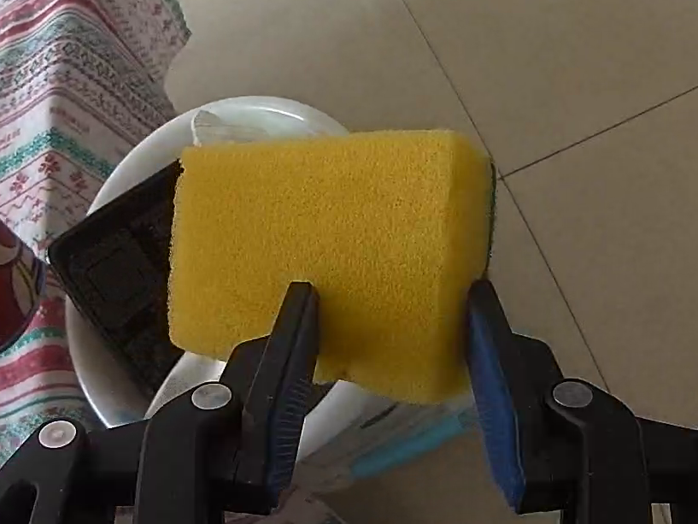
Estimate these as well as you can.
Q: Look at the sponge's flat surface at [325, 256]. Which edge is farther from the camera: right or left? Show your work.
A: Normal (right, down, forward): [-0.48, 0.00, -0.88]
Result: Left.
